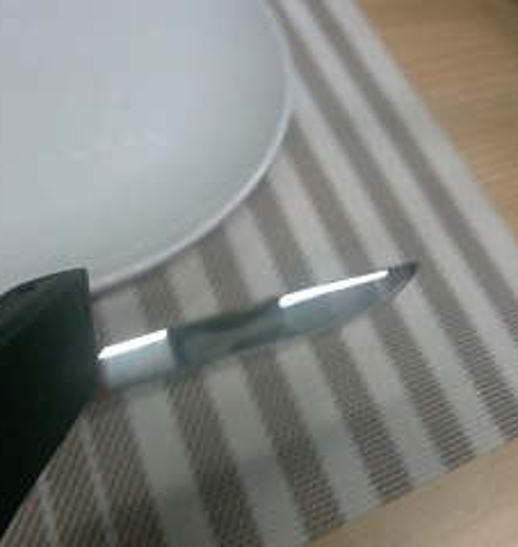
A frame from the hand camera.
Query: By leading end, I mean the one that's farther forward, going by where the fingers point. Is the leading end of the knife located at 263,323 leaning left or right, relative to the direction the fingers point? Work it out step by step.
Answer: Ends: right 420,276; left 100,371
Axis, left to right (right, down, forward): [0.92, -0.24, 0.30]
Fingers: [0.05, -0.32, 0.95]
Result: right
